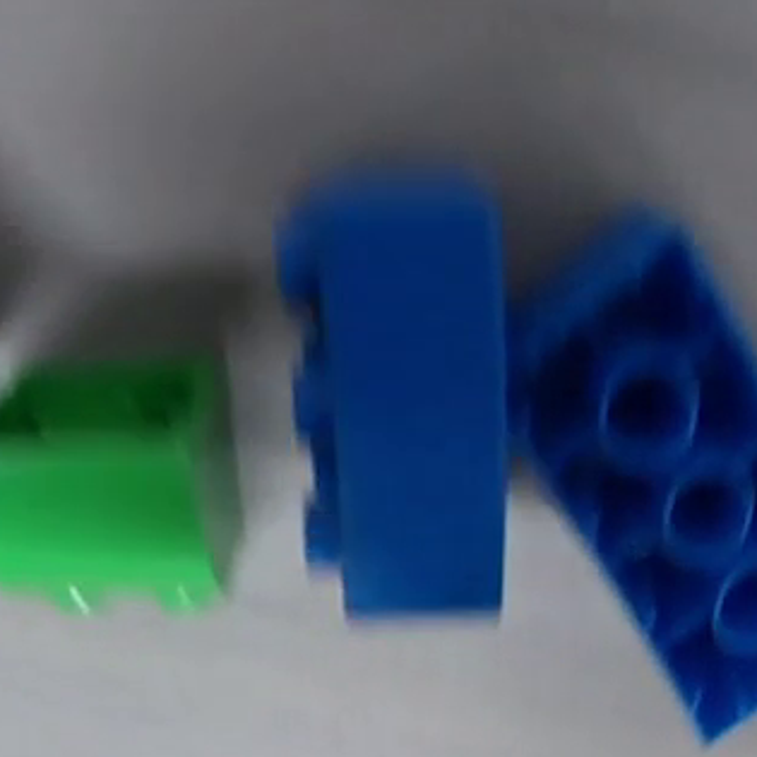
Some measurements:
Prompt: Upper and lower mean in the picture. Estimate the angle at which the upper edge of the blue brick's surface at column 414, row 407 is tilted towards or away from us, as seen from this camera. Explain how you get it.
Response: Normal (right, down, forward): x=0.03, y=0.29, z=-0.96
Result: towards us by 18 deg

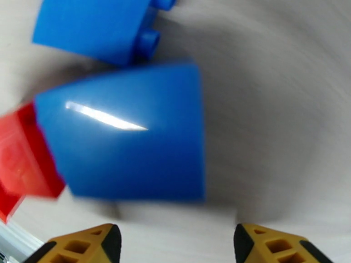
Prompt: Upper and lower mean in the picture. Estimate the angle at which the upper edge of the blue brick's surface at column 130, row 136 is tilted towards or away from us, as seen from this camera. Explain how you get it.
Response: Normal (right, down, forward): x=-0.09, y=0.41, z=-0.91
Result: towards us by 27 deg

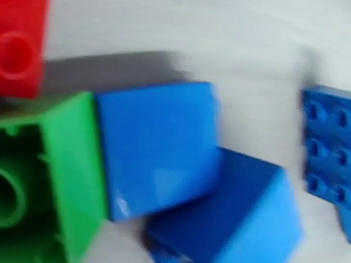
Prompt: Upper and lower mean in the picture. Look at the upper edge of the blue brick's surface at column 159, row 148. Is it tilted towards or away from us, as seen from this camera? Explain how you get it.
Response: Normal (right, down, forward): x=0.64, y=0.10, z=-0.76
Result: towards us

